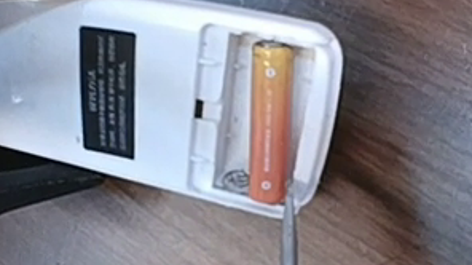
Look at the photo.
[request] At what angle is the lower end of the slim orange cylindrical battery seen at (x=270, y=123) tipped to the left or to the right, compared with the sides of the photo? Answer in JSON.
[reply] {"direction": "left", "degrees": 3}
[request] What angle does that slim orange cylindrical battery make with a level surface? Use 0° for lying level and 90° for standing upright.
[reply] 23 degrees.
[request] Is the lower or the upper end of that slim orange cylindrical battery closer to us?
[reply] The upper end.
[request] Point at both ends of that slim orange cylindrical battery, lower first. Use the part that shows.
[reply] (x=266, y=203) and (x=274, y=42)
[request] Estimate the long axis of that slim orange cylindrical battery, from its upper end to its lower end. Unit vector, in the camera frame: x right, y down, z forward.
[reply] (-0.02, 0.93, 0.36)
